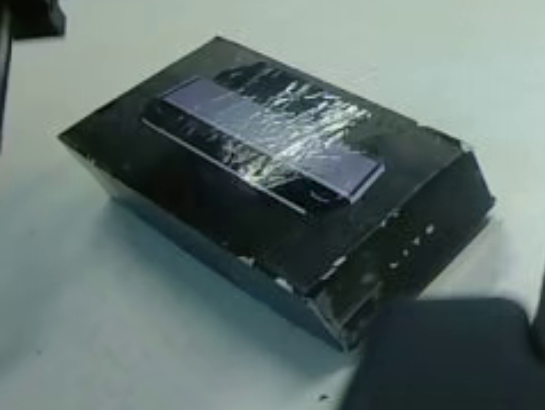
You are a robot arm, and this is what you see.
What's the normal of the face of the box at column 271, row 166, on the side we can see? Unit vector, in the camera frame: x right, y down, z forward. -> (-0.43, -0.62, -0.66)
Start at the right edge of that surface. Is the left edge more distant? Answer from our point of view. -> yes
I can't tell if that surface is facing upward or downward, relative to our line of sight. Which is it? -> upward
